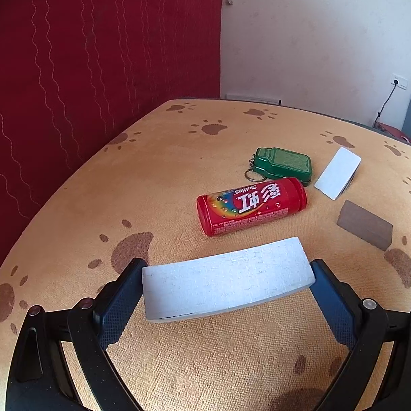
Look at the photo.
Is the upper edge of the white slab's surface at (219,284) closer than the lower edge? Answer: No.
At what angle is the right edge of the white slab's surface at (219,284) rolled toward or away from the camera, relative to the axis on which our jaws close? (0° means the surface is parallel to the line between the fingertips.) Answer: 0 degrees.
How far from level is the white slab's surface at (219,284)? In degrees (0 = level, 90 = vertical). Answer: 9 degrees.
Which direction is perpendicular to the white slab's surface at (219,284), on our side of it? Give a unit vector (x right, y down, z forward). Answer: x=-0.07, y=-0.59, z=-0.80
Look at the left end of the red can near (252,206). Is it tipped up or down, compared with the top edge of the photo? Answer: Down.
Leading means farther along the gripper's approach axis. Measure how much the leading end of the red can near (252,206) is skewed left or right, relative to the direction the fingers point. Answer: Right by 71 degrees.
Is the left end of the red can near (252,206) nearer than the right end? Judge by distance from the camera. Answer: Yes.
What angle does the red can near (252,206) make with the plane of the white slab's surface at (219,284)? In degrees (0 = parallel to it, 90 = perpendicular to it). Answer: 3 degrees.
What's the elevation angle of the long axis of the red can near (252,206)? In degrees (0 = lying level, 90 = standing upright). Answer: 0 degrees.
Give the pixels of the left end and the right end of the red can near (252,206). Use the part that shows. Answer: (199,220) and (305,191)
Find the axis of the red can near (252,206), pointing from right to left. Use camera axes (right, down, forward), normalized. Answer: x=-0.96, y=0.24, z=-0.17
